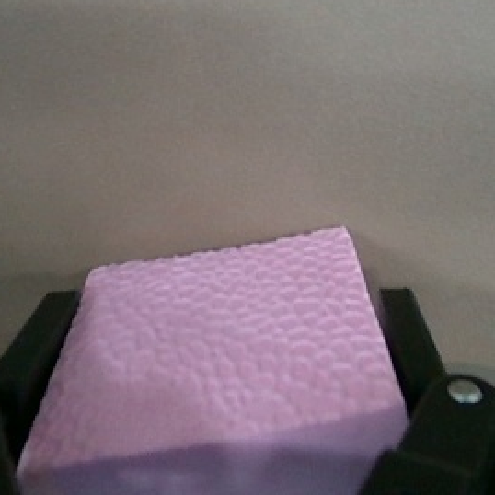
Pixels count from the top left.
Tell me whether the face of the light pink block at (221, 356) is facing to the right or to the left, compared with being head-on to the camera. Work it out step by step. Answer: Normal (right, down, forward): (-0.09, -0.82, -0.57)
Result: To the left.
